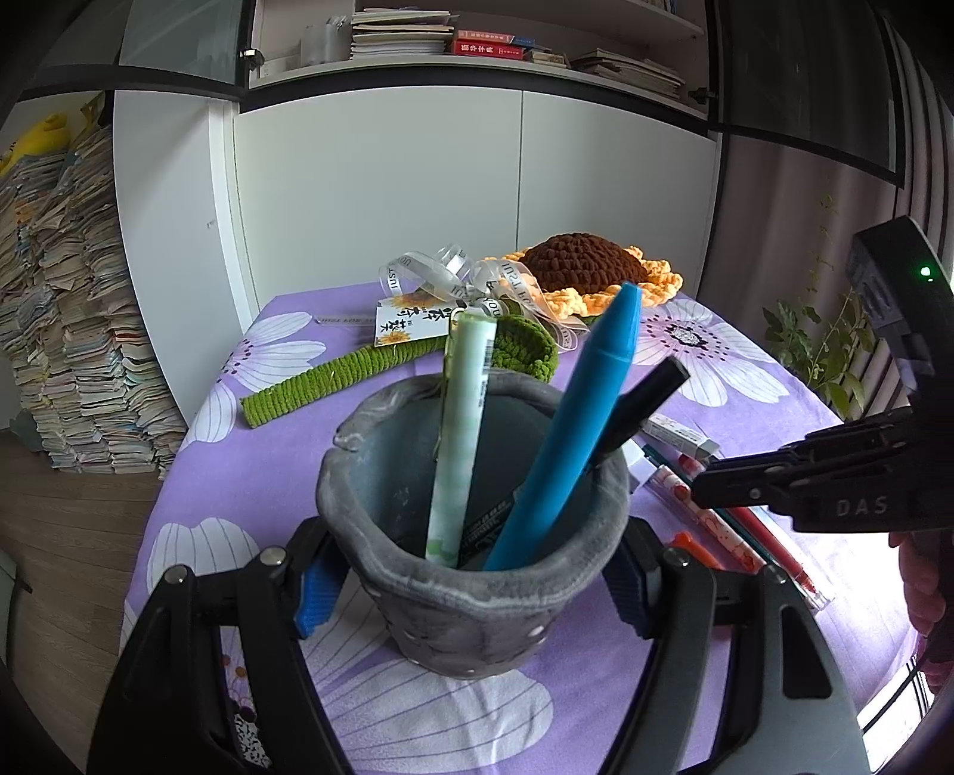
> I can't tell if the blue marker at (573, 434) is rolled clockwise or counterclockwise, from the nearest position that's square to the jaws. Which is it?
clockwise
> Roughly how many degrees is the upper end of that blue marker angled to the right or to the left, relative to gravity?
10° to the right
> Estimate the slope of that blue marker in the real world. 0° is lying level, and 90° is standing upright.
69°
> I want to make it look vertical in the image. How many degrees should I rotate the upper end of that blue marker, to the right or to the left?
turn it 24° to the left
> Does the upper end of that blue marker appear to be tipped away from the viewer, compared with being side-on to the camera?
no
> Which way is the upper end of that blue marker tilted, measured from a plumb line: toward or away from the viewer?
away from the viewer
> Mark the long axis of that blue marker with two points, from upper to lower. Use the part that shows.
(632, 284) and (501, 579)
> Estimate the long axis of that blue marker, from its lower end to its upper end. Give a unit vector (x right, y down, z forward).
(0.28, -0.90, -0.34)
